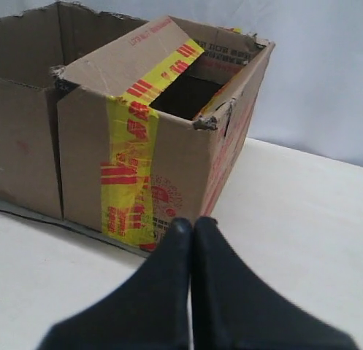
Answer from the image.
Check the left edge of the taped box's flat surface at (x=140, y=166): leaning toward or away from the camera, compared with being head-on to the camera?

Away

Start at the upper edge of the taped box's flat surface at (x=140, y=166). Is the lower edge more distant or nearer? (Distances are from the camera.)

More distant

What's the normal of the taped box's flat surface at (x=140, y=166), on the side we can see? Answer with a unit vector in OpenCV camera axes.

(-0.32, 0.58, -0.75)

